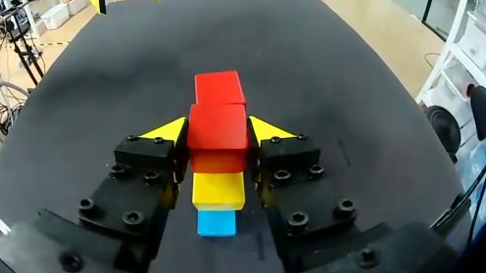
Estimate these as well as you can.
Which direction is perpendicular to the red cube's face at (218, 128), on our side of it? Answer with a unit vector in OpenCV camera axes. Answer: (0.04, -0.49, -0.87)
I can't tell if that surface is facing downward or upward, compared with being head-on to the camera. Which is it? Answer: upward
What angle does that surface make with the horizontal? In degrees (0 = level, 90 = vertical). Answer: 2 degrees
